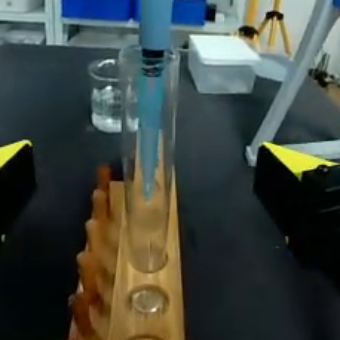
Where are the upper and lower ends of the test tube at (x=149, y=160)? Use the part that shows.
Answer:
(x=150, y=46) and (x=147, y=272)
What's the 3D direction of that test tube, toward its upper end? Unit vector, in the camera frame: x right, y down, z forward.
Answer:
(0.04, -0.78, -0.63)
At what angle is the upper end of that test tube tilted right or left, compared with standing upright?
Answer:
2° left.
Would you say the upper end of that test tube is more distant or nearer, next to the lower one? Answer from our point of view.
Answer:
Nearer.
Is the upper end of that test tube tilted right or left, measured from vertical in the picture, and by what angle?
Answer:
1° right.
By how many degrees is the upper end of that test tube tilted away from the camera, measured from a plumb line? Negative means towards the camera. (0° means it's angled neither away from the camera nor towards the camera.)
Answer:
3
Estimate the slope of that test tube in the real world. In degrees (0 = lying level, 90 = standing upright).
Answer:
87°.
